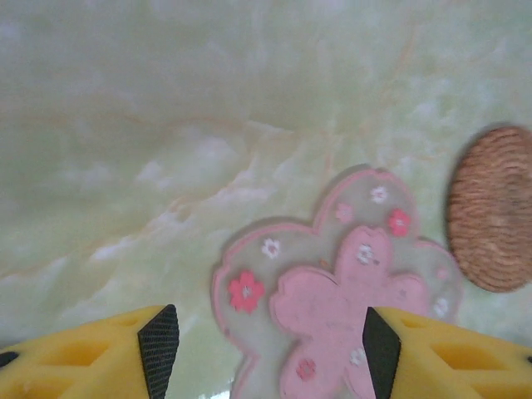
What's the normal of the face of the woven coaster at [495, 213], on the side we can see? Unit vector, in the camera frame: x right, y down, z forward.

x=0.37, y=0.08, z=-0.93

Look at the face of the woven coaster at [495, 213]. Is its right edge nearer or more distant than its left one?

More distant

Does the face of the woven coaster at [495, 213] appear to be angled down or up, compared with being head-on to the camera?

Down

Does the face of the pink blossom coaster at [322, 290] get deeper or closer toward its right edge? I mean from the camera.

Deeper

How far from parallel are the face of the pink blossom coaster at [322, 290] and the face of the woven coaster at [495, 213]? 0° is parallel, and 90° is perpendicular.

1°

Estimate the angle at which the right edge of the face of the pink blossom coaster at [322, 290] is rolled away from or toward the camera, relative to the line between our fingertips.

Away by 22°

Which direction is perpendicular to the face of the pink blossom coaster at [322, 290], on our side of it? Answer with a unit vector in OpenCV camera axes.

x=0.36, y=0.07, z=-0.93

